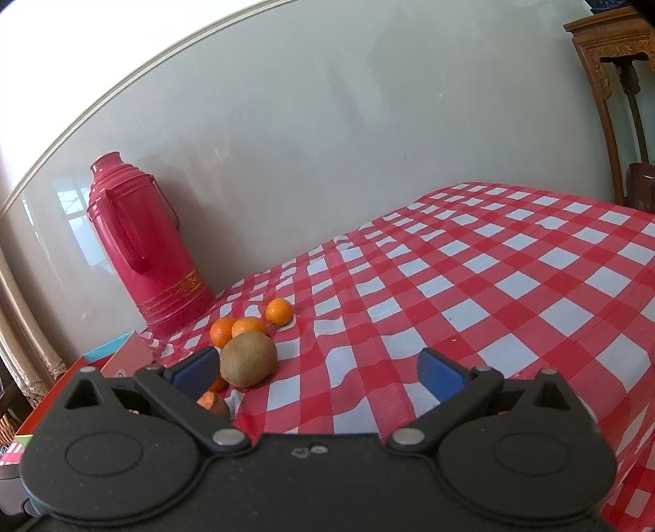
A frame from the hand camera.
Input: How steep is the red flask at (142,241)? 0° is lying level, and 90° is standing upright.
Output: 87°
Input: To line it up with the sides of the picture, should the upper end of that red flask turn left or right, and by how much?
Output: turn it 25° right
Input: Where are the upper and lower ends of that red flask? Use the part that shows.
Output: (107,153) and (187,326)
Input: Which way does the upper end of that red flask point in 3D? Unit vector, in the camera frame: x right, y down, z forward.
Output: [-0.36, -0.88, -0.30]
